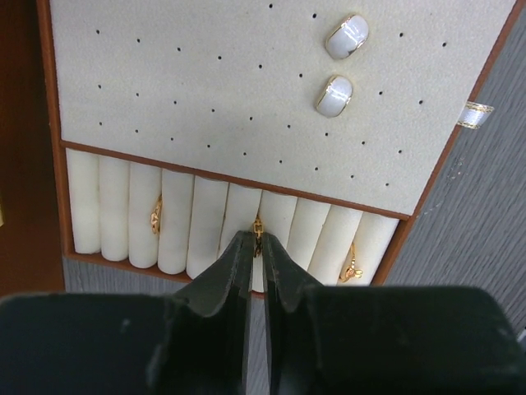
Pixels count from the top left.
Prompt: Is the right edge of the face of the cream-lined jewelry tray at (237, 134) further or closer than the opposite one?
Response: closer

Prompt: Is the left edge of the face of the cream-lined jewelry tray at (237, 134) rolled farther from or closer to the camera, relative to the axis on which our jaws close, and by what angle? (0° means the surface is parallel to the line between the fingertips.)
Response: farther from the camera by 6°

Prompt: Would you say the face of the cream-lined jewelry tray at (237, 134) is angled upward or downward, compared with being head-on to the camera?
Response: downward

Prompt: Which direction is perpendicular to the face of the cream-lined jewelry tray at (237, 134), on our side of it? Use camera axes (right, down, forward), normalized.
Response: [-0.09, 0.48, -0.87]

